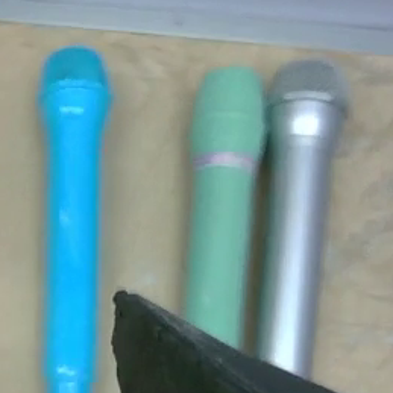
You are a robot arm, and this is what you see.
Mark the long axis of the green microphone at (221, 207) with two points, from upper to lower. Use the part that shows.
(232, 67) and (209, 345)
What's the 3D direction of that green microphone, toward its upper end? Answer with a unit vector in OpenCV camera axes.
x=0.07, y=-0.96, z=0.27
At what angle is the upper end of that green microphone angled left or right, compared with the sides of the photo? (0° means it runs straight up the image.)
5° right.
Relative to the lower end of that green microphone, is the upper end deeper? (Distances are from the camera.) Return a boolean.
True
